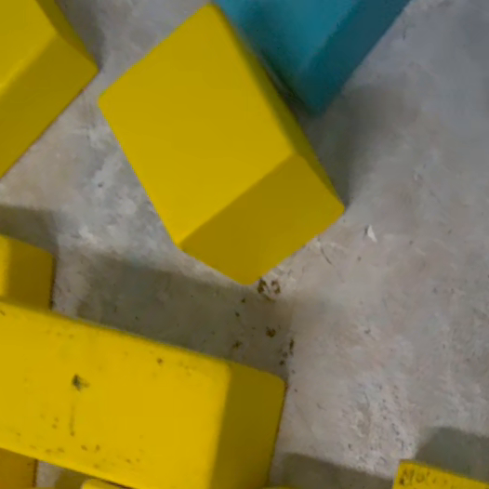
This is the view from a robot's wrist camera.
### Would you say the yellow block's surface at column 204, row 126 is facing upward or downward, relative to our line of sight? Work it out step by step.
Normal (right, down, forward): [-0.36, -0.27, -0.89]
Result: Upward

